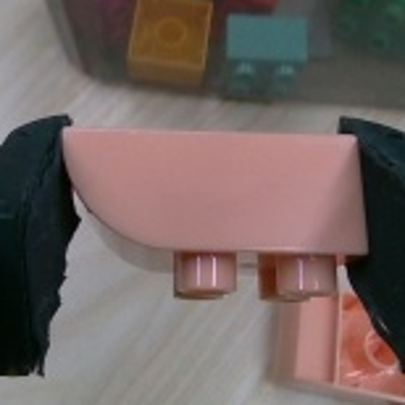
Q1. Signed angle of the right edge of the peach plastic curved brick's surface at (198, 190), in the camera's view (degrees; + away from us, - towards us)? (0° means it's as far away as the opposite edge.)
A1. 3

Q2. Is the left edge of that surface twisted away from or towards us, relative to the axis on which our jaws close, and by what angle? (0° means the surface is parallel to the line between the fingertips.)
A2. 1° away

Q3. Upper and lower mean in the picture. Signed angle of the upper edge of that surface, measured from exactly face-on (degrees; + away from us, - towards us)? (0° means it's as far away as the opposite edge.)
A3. 9

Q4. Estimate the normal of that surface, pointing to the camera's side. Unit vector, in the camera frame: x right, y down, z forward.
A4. [0.06, -0.13, -0.99]

